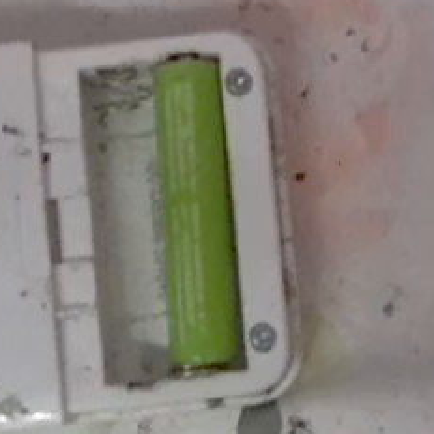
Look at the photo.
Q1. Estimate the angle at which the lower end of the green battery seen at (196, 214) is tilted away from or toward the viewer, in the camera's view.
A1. 3 degrees toward

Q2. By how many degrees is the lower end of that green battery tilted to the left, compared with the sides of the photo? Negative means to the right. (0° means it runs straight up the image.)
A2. -5

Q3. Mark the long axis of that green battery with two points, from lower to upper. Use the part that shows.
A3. (209, 370) and (183, 58)

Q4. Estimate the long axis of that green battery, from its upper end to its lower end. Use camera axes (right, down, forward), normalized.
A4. x=0.09, y=0.99, z=-0.05

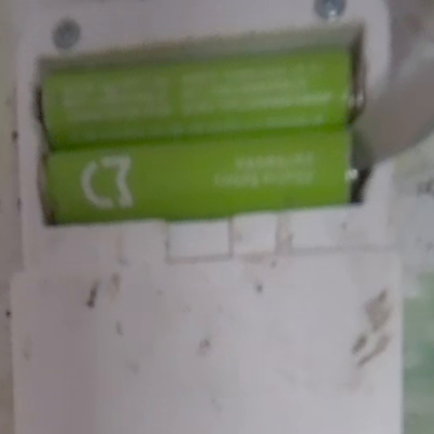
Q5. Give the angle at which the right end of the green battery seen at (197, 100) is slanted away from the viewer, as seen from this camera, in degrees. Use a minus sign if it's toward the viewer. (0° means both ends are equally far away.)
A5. -7

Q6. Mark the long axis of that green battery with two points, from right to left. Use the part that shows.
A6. (354, 84) and (42, 116)

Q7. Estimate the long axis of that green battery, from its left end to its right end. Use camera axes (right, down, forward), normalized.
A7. x=0.99, y=-0.07, z=-0.10

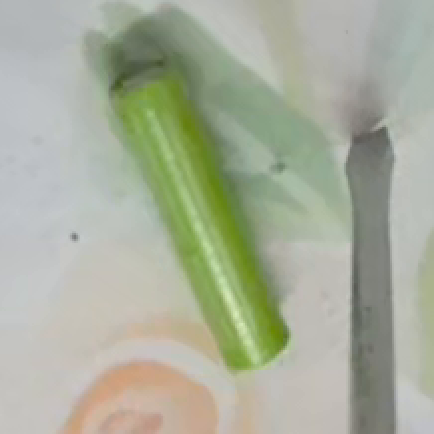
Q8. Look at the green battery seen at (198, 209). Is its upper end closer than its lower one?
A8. yes

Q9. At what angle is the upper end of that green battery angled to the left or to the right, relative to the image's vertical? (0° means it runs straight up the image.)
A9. 23 degrees left

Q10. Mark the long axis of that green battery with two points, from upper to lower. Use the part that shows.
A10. (134, 57) and (263, 364)

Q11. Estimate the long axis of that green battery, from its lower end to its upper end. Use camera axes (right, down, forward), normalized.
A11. x=-0.40, y=-0.87, z=-0.27

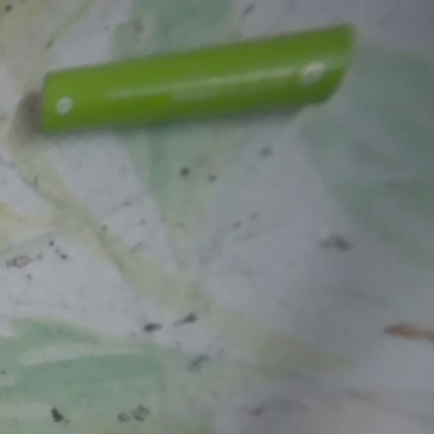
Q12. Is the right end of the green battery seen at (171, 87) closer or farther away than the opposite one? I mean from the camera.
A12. farther away

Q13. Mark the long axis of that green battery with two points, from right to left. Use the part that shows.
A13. (349, 61) and (41, 106)

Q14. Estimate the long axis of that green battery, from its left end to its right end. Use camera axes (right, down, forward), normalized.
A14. x=0.95, y=0.06, z=0.30

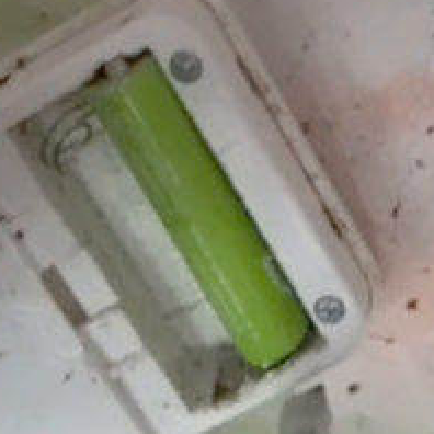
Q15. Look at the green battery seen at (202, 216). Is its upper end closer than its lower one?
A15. yes

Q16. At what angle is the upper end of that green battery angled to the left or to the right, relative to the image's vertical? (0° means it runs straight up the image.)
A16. 30 degrees left

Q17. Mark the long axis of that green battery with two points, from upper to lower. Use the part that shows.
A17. (117, 73) and (285, 359)

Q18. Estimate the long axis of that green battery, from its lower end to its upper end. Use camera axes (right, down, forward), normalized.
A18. x=-0.52, y=-0.84, z=-0.16

